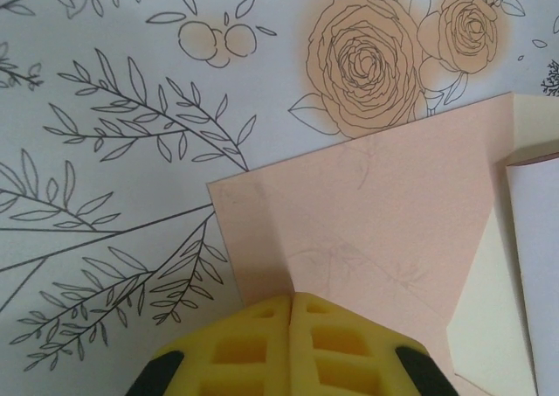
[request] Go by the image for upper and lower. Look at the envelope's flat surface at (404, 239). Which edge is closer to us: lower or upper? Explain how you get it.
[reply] Normal (right, down, forward): (0.34, 0.10, -0.93)
Result: The upper edge
